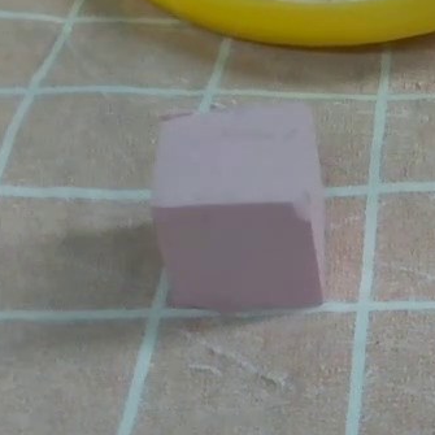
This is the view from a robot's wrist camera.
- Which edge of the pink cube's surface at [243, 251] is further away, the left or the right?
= Left.
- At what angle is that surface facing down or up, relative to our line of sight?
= Down by 47°.
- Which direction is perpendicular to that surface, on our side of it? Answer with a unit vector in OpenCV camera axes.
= [-0.13, 0.71, -0.69]
